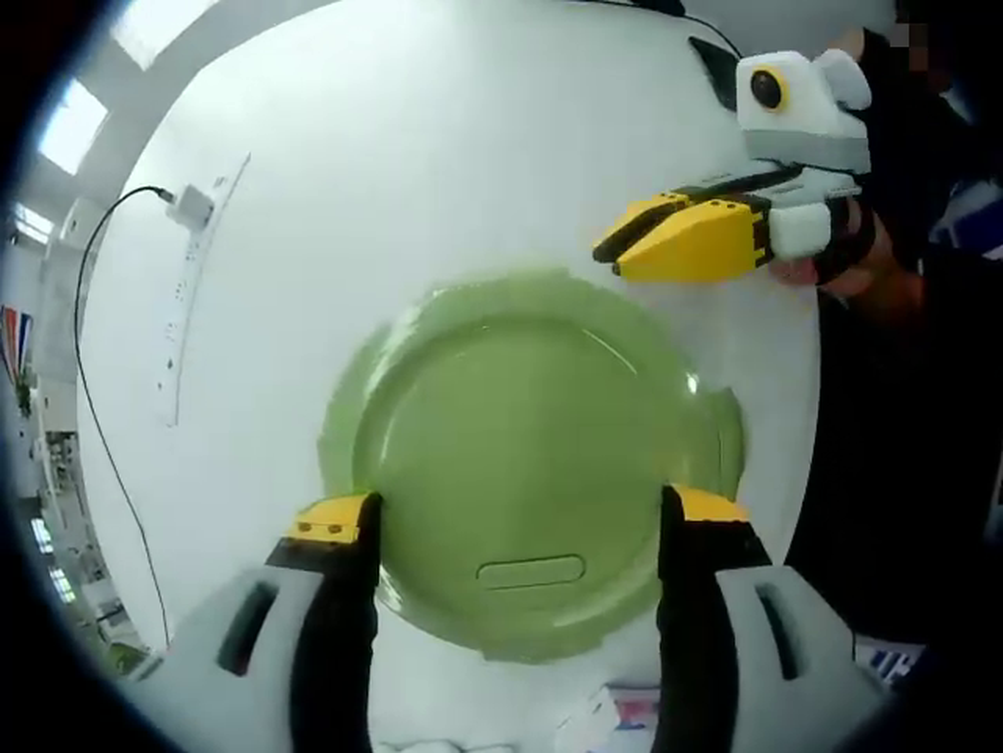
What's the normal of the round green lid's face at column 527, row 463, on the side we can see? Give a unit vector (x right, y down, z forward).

[0.00, -0.06, -1.00]

